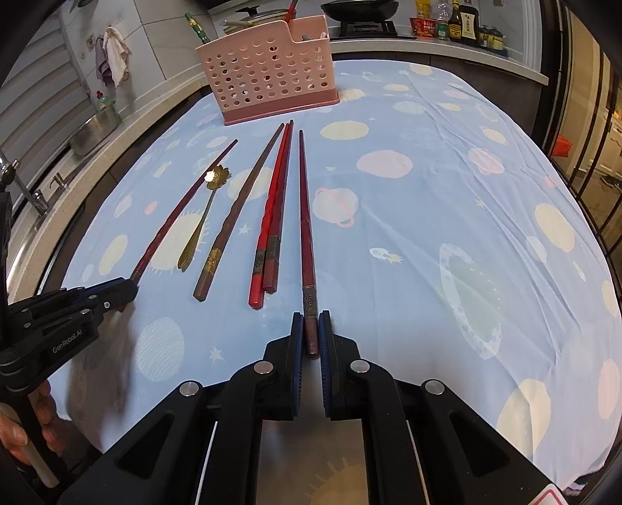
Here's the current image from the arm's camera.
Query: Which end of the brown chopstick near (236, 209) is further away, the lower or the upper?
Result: Upper.
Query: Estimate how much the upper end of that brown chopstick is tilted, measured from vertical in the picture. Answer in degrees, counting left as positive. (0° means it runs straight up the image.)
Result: -26
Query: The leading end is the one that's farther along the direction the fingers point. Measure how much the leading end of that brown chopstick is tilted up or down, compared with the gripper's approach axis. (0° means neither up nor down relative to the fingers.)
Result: Up by 42°.
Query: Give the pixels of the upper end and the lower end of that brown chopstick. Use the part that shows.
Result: (283, 123) and (197, 300)
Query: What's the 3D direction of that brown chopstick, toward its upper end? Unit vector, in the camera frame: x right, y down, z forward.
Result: x=0.16, y=-0.81, z=0.57
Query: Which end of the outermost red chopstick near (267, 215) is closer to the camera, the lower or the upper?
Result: Lower.
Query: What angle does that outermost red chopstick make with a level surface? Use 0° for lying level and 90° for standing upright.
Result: 0°.
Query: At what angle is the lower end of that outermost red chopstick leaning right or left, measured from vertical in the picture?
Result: Left by 11°.
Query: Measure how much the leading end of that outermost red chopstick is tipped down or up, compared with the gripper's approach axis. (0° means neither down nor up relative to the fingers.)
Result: Up by 42°.
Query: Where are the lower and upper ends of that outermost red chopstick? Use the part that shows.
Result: (252, 308) and (288, 123)
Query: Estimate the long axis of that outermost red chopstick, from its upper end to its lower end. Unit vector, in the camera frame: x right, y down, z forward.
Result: x=-0.02, y=0.81, z=-0.58
